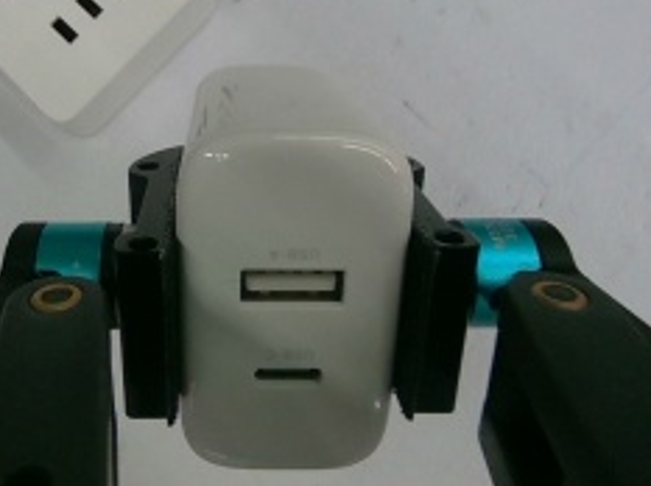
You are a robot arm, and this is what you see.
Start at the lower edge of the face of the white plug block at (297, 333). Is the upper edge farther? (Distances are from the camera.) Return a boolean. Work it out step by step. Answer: Normal (right, down, forward): (0.16, 0.42, -0.89)
Result: false
